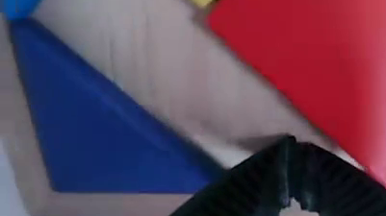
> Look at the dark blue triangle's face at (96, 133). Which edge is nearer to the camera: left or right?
right
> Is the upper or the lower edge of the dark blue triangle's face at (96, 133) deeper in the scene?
lower
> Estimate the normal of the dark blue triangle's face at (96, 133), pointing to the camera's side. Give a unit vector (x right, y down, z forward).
[-0.31, 0.39, -0.87]
